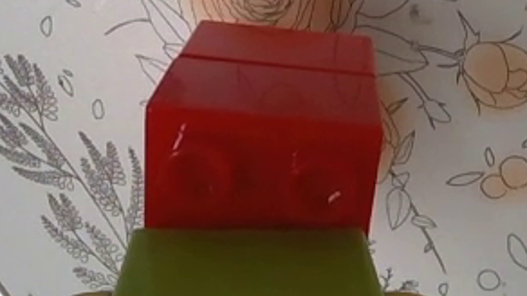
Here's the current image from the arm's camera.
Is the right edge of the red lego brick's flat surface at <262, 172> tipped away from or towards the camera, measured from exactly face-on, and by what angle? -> 0 deg
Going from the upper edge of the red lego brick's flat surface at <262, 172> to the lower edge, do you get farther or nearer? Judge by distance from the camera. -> farther
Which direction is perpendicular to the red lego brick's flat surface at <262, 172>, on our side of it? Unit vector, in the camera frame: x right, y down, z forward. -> x=0.00, y=0.33, z=-0.94
